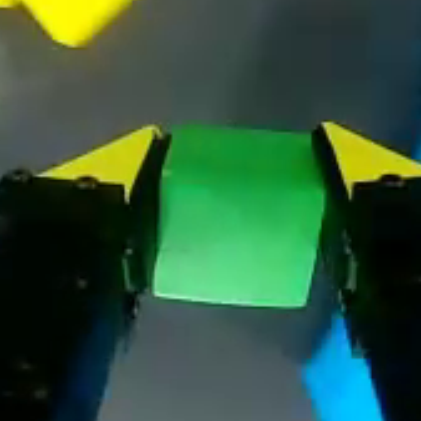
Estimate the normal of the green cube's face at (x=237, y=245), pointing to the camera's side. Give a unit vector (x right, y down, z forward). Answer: x=-0.04, y=0.41, z=-0.91
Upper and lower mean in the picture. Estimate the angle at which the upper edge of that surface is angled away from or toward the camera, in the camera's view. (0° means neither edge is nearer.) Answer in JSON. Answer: {"direction": "toward", "degrees": 28}
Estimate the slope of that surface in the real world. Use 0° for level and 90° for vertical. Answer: 5 deg.
